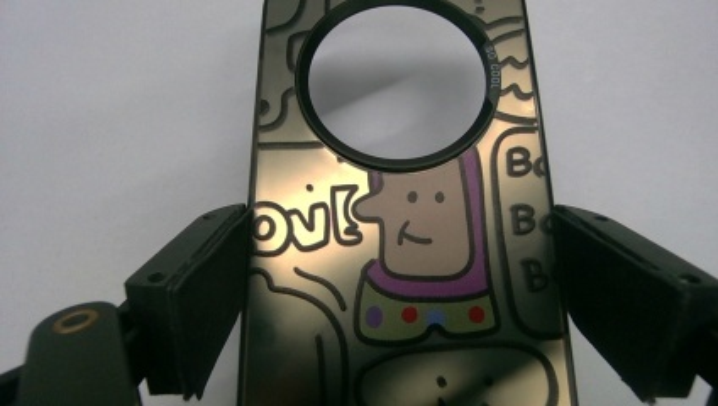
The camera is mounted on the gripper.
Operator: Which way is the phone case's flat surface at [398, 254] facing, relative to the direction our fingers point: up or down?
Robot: Up.
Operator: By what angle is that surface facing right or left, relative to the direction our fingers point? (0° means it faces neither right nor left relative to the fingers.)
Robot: Left by 2°.
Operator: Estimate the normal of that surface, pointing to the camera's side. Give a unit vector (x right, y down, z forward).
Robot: x=-0.03, y=-0.24, z=-0.97
